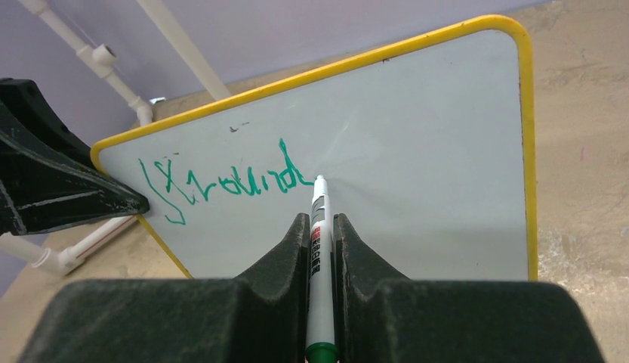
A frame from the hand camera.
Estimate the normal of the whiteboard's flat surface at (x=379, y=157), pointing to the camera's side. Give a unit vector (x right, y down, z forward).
x=-0.28, y=0.53, z=-0.80
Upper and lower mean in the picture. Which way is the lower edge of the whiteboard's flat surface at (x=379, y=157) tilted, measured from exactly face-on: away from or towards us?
away from us
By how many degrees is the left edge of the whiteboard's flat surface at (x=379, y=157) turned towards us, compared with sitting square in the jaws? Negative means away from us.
-15
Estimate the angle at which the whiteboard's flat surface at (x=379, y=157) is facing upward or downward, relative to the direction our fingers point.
upward by 13 deg
